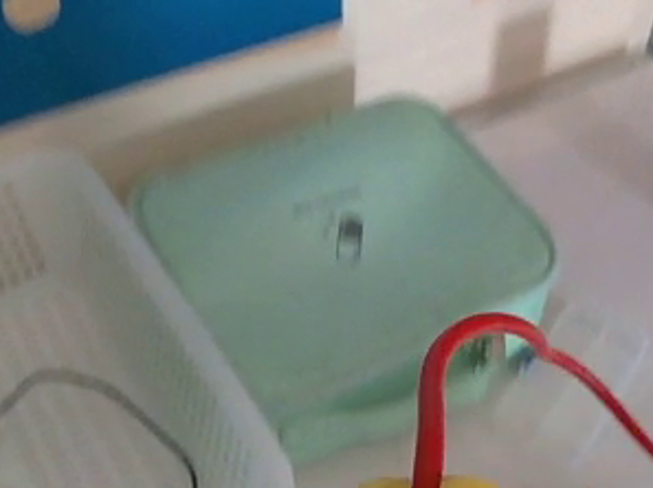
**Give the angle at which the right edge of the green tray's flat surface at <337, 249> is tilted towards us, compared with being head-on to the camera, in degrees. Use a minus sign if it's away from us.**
1

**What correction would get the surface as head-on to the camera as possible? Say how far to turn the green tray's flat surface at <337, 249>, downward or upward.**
turn it 40 degrees down

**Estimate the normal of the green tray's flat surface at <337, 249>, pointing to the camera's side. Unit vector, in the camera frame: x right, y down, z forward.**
(-0.02, -0.64, -0.77)

